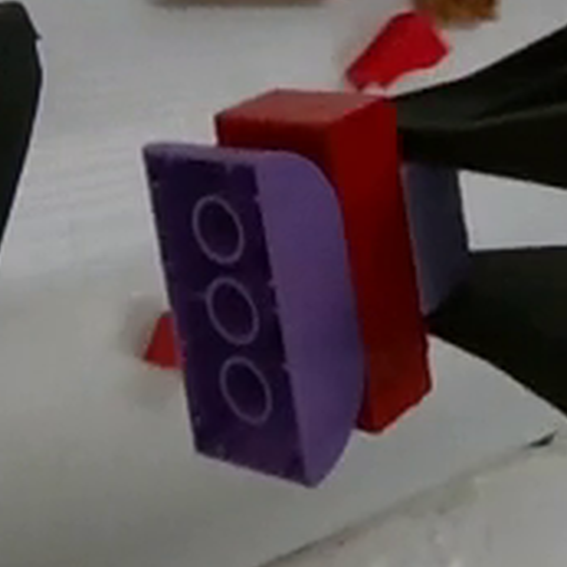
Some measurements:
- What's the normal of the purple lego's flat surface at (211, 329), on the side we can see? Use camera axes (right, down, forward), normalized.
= [-0.68, 0.36, -0.63]
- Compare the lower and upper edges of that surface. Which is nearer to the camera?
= Upper.
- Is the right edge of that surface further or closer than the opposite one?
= Closer.
